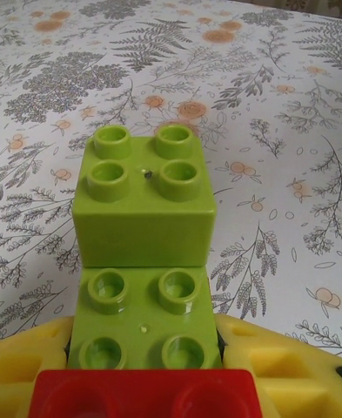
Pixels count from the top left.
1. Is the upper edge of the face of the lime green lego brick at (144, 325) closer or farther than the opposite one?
Farther.
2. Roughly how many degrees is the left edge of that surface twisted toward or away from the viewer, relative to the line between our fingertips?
0 degrees.
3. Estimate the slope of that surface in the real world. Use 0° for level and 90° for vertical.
4 degrees.
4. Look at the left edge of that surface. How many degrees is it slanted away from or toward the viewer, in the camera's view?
0 degrees.
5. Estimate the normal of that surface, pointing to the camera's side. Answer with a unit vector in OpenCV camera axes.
[0.06, -0.71, -0.70]
